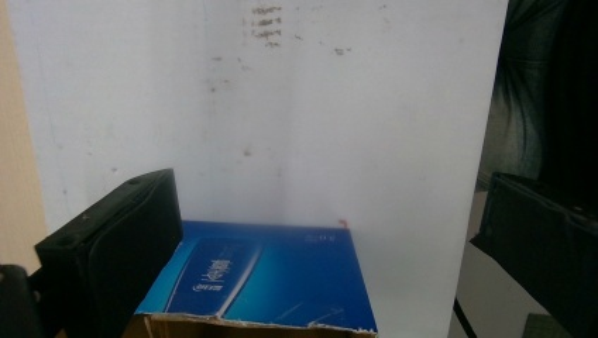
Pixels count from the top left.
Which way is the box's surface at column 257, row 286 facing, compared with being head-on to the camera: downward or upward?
upward
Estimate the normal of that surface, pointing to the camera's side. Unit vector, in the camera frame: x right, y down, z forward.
[0.04, -0.97, -0.23]
